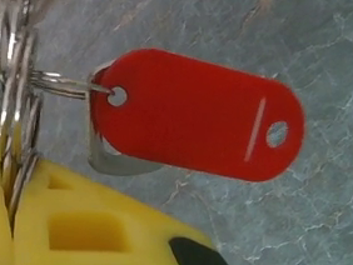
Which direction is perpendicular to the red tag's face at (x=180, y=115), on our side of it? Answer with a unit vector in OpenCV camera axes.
(0.39, 0.16, -0.91)
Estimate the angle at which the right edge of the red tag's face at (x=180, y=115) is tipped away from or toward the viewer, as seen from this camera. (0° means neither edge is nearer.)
24 degrees away from the viewer
